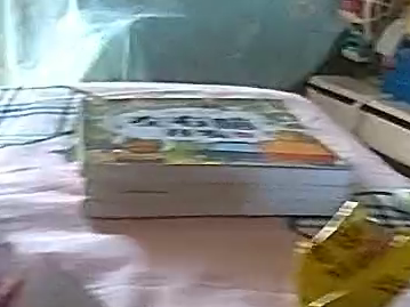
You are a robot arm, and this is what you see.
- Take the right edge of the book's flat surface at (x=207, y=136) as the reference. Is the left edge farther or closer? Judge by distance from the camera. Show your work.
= Normal (right, down, forward): [0.08, -0.95, -0.30]
Result: Closer
